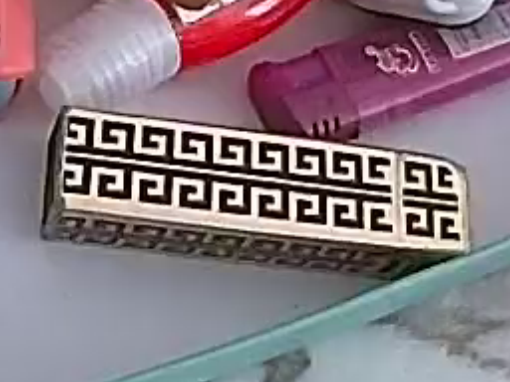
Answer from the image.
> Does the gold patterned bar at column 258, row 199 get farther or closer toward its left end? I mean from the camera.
closer
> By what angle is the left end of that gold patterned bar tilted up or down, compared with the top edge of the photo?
up by 8 deg
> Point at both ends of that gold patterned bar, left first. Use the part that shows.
column 44, row 168 and column 471, row 227
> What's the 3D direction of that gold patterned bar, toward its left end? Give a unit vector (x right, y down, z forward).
x=-0.95, y=-0.14, z=-0.27
